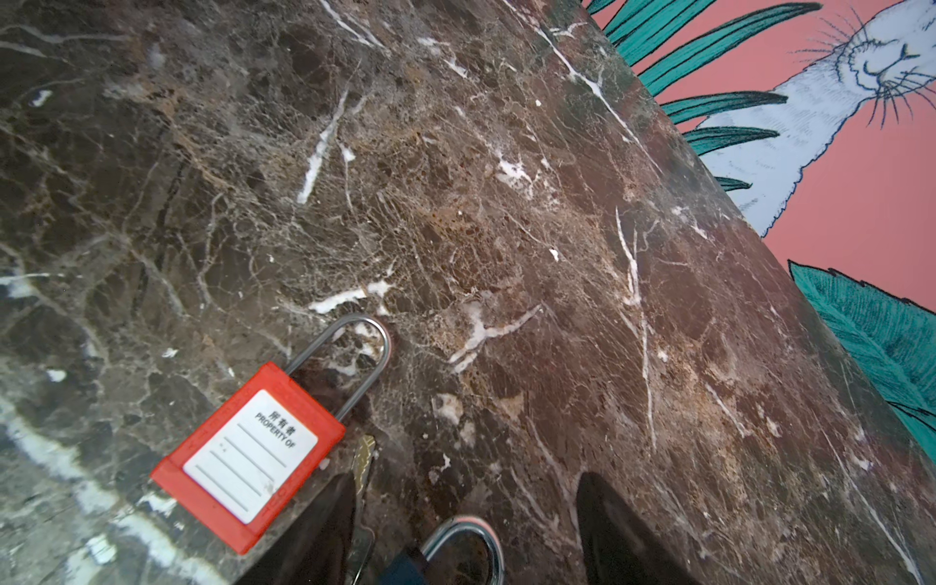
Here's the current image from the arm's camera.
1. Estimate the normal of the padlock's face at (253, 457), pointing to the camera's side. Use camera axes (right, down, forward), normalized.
x=0.38, y=-0.38, z=-0.84
